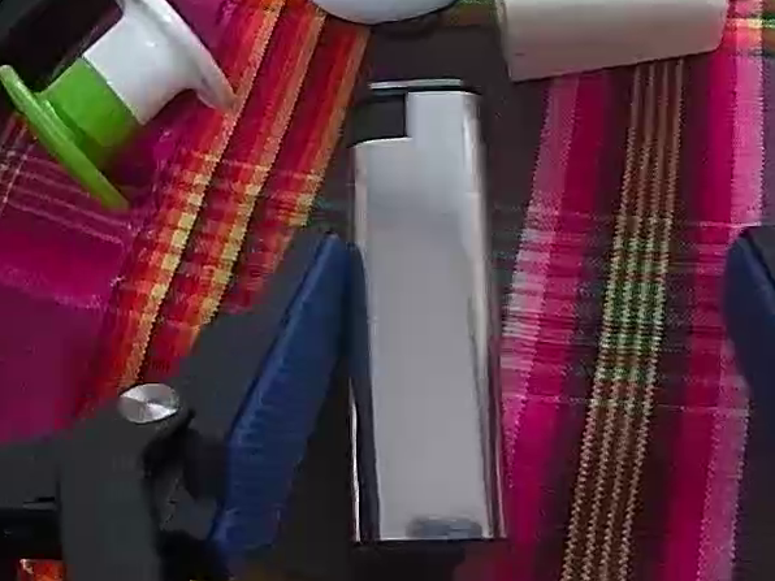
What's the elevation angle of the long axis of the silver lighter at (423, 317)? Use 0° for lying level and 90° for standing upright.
3 degrees.
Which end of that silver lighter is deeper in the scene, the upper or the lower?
Upper.
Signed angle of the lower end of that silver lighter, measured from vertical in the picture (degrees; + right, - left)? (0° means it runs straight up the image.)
0
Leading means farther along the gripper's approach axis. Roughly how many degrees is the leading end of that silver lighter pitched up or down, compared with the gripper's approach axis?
Up by 40 degrees.
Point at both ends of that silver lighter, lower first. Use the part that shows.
(425, 544) and (427, 88)
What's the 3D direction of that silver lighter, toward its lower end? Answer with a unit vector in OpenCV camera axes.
(-0.04, 0.95, -0.30)
